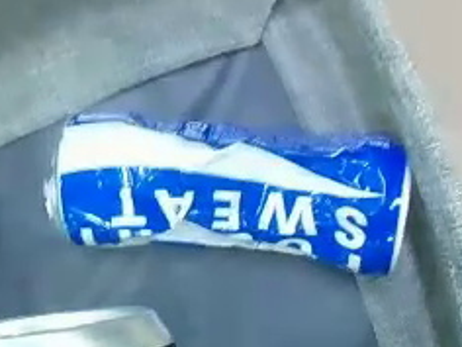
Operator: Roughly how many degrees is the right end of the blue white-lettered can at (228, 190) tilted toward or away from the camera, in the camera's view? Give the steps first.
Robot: Ends: right (407, 214); left (48, 176)
Axis, left to right (right, down, forward): [1.00, 0.09, -0.02]
Result: 2 degrees toward
